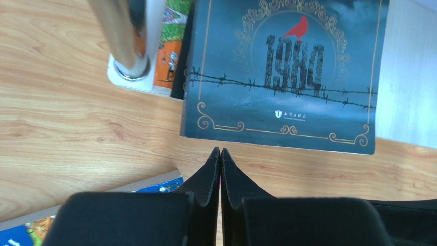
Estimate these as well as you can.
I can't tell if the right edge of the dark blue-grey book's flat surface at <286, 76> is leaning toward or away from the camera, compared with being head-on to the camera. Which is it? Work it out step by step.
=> Normal (right, down, forward): (0.18, -0.03, -0.98)
Result: away from the camera
